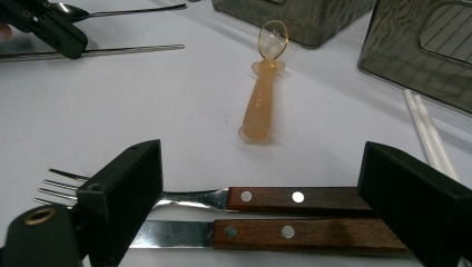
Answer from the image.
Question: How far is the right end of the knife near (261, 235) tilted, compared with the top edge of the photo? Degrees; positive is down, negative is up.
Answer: 1

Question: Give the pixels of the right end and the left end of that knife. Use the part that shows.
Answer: (404, 236) and (132, 233)

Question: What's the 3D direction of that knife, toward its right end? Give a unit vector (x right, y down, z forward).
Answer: (0.99, -0.05, -0.15)

